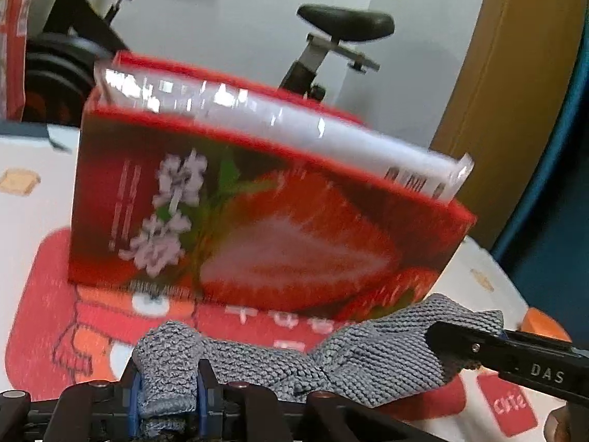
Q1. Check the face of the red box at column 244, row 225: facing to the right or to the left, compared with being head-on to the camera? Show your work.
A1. Normal (right, down, forward): [0.28, 0.54, -0.79]
Result: To the right

